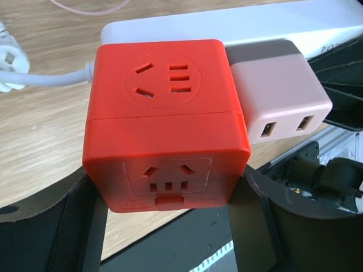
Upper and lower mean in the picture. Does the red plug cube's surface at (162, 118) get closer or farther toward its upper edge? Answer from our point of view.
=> farther
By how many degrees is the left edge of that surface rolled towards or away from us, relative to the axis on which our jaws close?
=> 0°
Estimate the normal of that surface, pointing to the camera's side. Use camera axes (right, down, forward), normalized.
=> (0.03, -0.50, -0.86)
